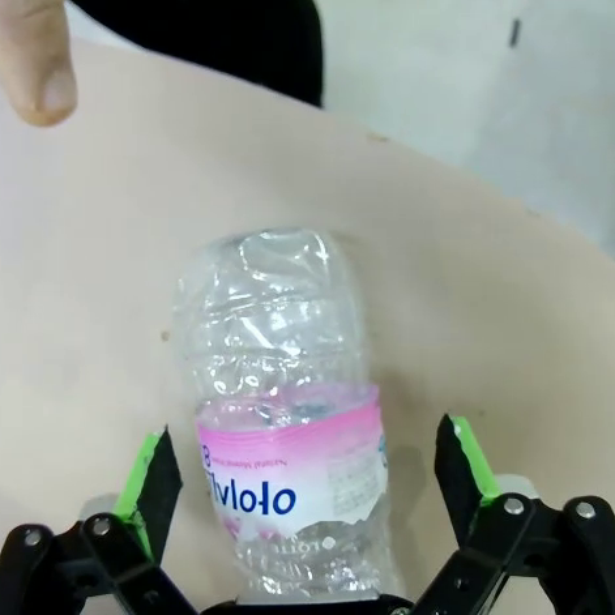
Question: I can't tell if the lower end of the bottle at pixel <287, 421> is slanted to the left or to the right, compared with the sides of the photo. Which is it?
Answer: to the right

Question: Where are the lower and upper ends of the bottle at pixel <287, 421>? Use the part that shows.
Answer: <321, 609> and <256, 232>

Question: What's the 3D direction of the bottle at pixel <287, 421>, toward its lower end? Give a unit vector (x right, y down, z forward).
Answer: x=0.17, y=0.98, z=-0.11

